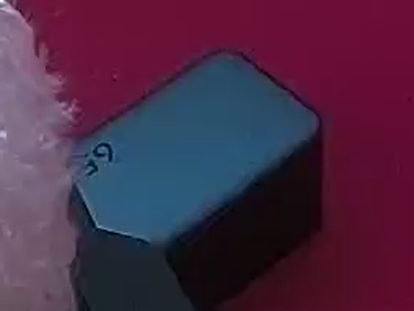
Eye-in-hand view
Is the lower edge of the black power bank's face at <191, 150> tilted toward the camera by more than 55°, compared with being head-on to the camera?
nope
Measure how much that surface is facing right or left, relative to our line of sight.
7° left
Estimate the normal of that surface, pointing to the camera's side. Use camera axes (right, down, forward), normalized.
(-0.08, -0.62, -0.78)
